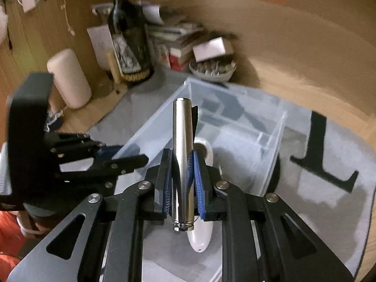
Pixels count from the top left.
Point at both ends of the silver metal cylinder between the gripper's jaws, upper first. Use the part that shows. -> column 181, row 97 and column 182, row 231
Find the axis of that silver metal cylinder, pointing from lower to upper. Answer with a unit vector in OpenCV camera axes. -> (-0.02, -0.97, 0.26)
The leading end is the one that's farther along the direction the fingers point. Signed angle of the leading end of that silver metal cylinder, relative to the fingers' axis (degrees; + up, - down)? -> 51
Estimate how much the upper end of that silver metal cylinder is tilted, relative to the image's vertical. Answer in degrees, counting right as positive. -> 0
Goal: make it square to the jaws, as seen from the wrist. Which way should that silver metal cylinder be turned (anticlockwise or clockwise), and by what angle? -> turn it clockwise by 1 deg
